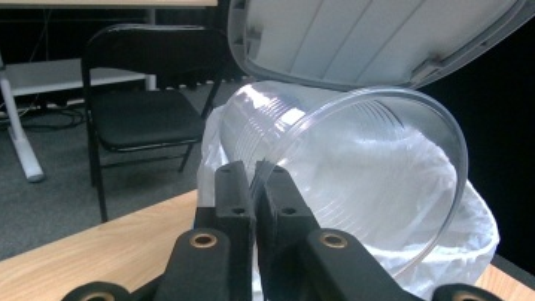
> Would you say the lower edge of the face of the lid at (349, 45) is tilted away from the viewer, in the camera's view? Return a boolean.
true
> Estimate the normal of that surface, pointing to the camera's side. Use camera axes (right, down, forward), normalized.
(-0.05, 0.92, -0.40)
